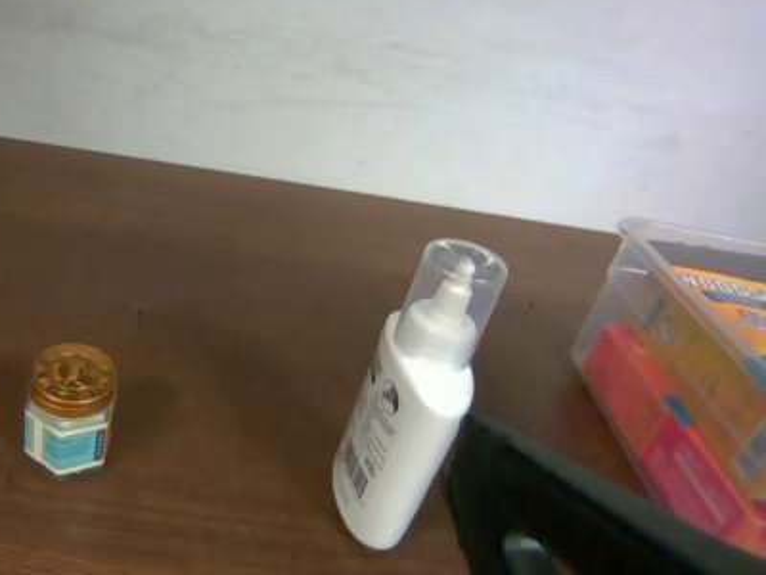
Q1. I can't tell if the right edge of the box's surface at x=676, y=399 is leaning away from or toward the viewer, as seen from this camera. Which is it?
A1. toward

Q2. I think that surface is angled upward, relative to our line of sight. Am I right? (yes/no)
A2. yes

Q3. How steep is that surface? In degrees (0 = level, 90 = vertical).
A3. 89 deg

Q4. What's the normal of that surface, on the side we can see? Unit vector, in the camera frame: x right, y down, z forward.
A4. [-0.95, -0.17, -0.25]

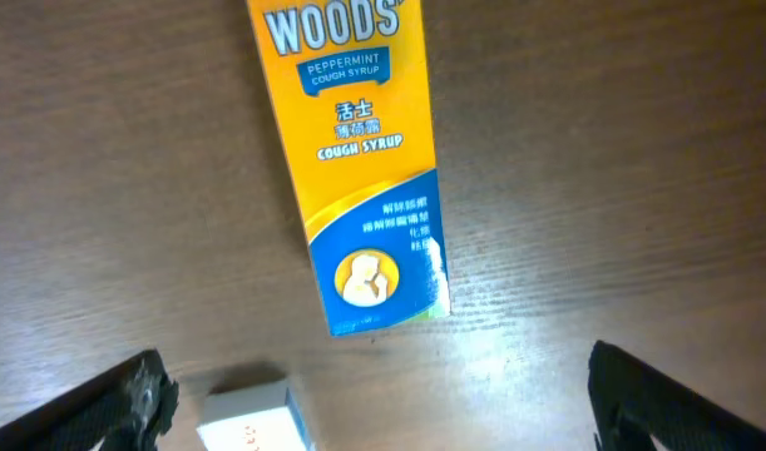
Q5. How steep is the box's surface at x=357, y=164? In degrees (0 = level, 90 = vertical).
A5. 1 deg

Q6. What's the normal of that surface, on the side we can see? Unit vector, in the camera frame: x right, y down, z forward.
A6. [0.12, 0.38, -0.92]

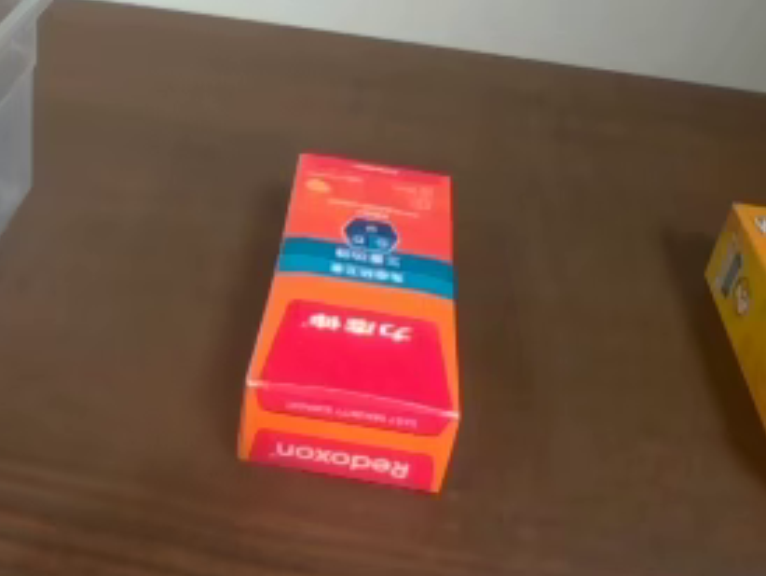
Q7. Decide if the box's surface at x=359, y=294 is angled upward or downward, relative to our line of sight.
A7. up

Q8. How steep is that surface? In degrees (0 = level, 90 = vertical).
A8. 0 deg

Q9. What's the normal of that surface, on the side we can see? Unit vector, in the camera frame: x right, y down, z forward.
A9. [0.16, -0.77, -0.62]

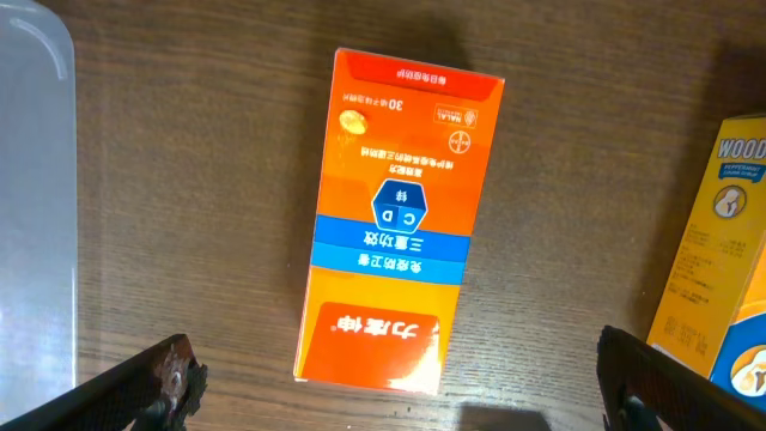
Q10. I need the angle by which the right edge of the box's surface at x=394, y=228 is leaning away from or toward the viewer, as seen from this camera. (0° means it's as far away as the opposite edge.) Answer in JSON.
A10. {"direction": "away", "degrees": 5}

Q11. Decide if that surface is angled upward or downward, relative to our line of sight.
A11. down

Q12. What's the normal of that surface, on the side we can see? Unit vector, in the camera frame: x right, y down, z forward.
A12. [0.05, 0.18, -0.98]

